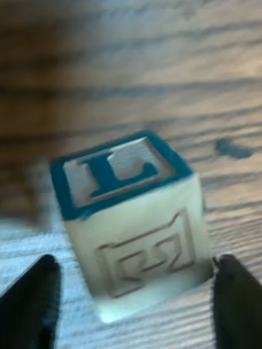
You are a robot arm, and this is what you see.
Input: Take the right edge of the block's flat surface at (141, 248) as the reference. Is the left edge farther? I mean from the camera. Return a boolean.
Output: False
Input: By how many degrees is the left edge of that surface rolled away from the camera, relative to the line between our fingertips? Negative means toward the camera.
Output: -16
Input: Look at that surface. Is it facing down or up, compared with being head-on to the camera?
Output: Down
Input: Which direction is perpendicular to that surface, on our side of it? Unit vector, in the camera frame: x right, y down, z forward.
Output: x=0.28, y=0.36, z=-0.89
